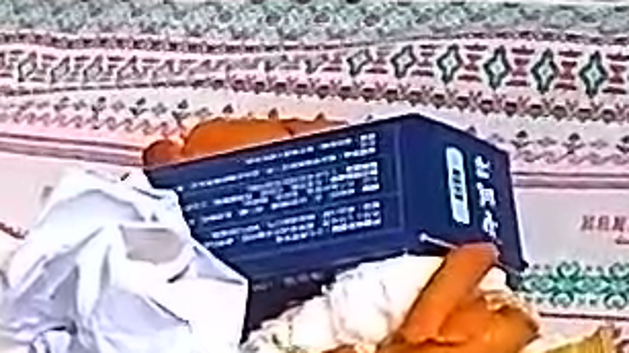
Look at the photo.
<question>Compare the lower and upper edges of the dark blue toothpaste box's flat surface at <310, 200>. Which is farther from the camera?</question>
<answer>the upper edge</answer>
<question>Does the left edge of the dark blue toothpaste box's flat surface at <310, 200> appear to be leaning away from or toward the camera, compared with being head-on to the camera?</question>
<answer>away from the camera</answer>
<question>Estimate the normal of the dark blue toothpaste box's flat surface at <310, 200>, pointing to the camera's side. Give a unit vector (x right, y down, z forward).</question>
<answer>[-0.24, -0.70, -0.67]</answer>
